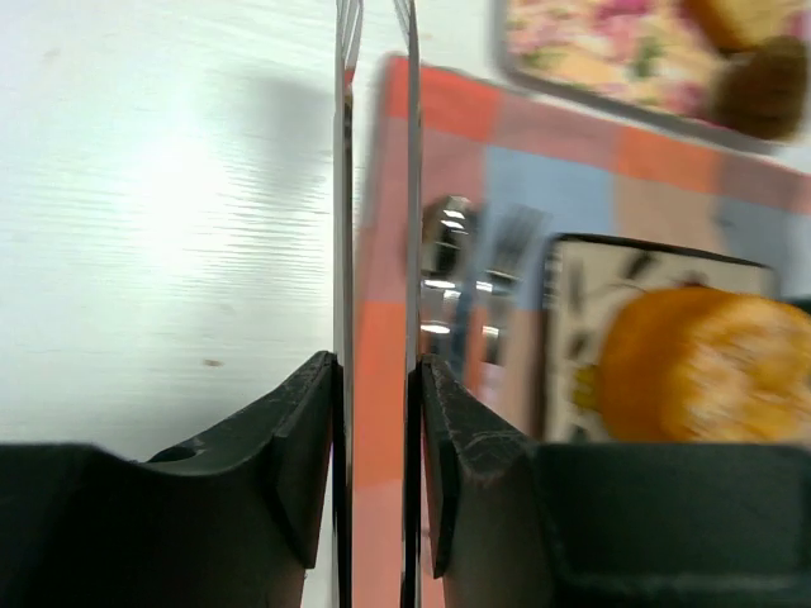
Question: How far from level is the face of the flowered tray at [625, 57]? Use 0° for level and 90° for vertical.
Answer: 2°

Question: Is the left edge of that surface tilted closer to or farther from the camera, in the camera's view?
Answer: closer to the camera

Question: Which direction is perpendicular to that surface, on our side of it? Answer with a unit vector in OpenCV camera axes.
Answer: x=0.36, y=0.01, z=-0.93

